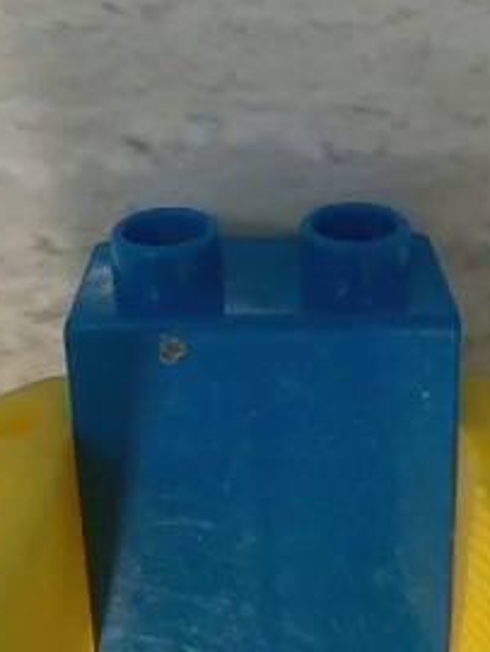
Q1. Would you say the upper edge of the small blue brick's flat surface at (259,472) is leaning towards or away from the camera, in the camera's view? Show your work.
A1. Normal (right, down, forward): (-0.04, 0.47, -0.88)
Result: Towards the camera.

